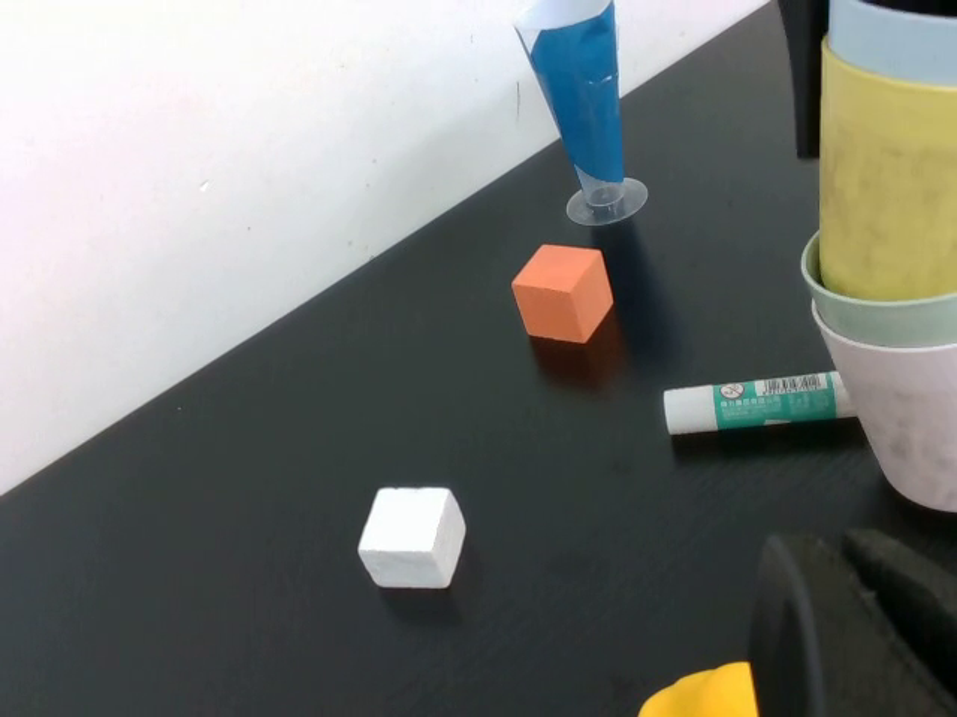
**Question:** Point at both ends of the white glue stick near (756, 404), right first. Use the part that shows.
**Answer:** (853, 393) and (665, 414)

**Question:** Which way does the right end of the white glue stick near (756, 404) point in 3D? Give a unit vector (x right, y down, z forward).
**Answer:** x=0.92, y=-0.13, z=-0.36

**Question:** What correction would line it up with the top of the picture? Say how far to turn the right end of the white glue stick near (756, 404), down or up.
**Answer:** turn it down by 6 deg

